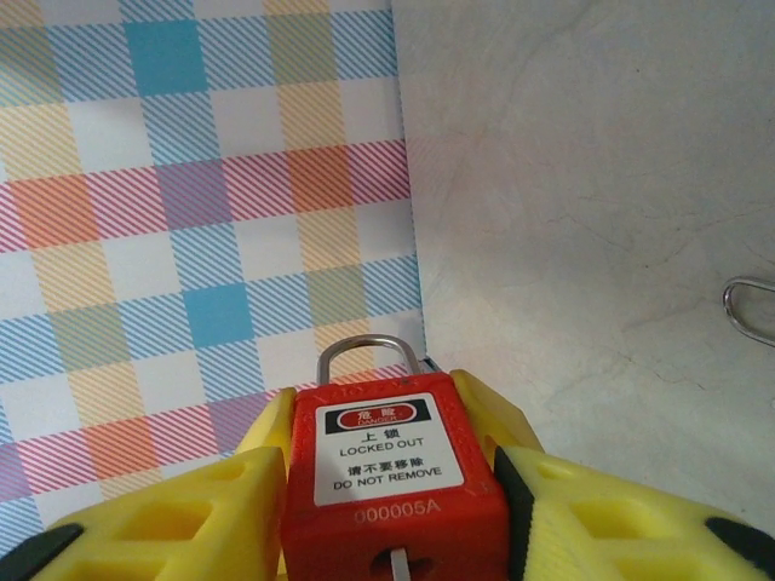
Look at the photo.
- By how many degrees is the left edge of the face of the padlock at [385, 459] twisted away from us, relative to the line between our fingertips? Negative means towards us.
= 3
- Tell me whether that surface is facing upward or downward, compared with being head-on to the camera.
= upward
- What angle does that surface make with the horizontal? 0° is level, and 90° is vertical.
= 89°
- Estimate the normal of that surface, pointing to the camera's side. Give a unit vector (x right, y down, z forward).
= (-0.07, -0.89, -0.45)
